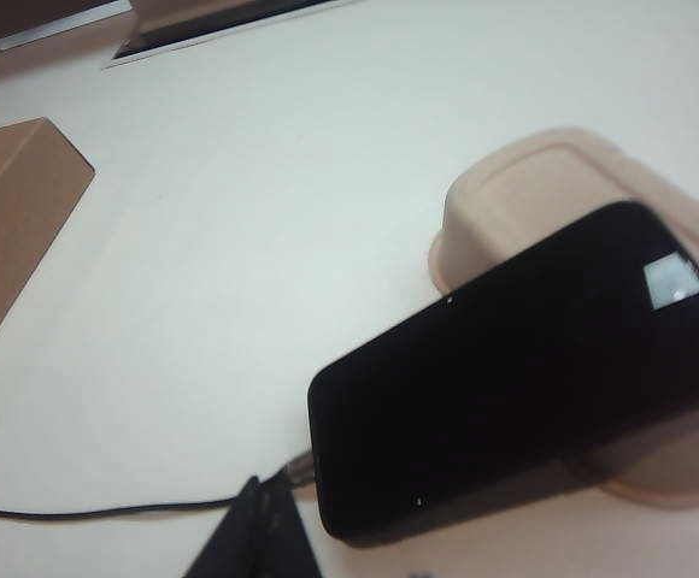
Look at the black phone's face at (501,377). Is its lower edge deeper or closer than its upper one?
closer
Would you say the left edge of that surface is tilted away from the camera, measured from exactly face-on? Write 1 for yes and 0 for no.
1
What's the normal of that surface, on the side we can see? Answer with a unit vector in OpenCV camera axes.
x=-0.59, y=-0.42, z=-0.69
